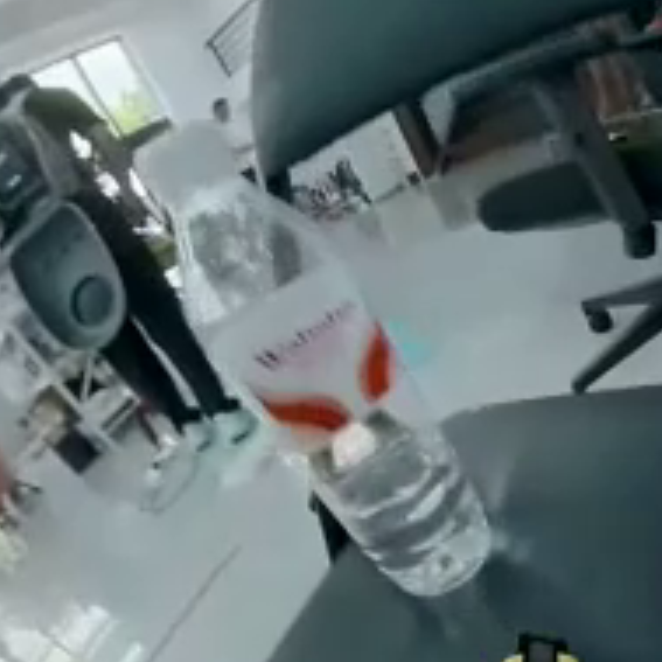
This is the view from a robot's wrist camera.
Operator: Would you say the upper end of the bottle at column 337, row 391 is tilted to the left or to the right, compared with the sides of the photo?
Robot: Left.
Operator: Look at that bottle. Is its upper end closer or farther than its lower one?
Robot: Closer.
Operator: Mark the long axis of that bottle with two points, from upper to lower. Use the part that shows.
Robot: column 197, row 180 and column 471, row 577
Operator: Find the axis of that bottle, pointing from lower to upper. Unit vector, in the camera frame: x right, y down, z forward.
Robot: x=-0.53, y=-0.82, z=-0.21
